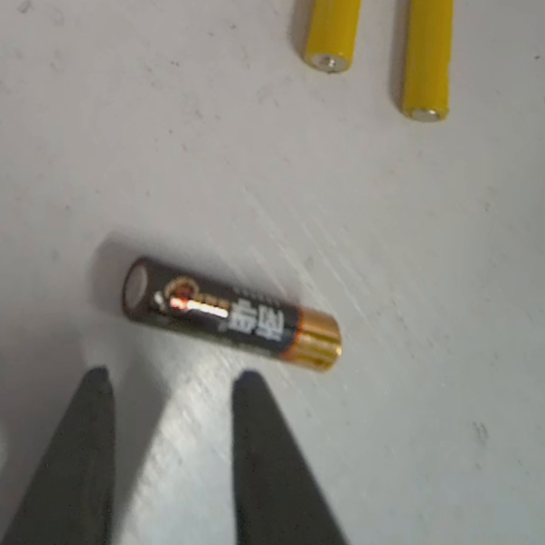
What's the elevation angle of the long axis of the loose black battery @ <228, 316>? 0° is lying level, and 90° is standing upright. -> 1 degree
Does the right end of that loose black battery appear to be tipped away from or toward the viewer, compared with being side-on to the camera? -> away from the viewer
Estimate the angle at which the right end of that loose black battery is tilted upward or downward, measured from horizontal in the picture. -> 16 degrees downward
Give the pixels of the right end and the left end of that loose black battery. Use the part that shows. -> <341, 349> and <122, 285>
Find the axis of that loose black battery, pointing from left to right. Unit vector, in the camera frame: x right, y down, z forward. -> x=0.75, y=0.20, z=0.63
